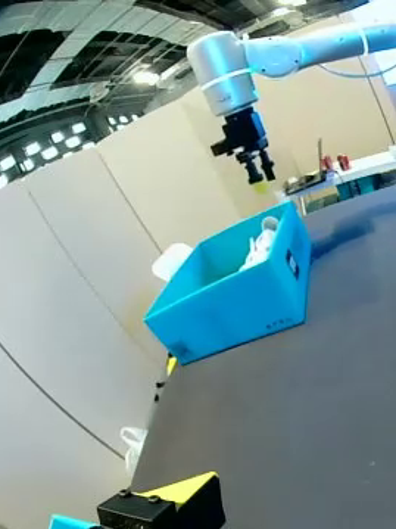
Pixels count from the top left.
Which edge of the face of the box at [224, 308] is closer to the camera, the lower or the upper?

Upper.

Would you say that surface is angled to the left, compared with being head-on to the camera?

Yes.

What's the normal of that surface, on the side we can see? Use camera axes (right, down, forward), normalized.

x=-0.29, y=0.48, z=-0.83

